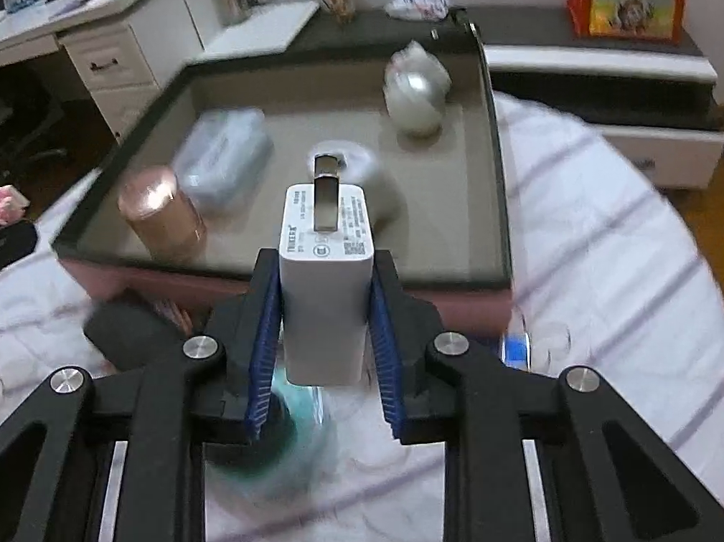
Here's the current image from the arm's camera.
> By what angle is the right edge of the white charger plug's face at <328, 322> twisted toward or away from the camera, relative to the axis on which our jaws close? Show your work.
Normal (right, down, forward): (0.07, 0.63, -0.77)
Line between the fingertips: (1.00, -0.01, 0.09)
Result: 1 degree toward
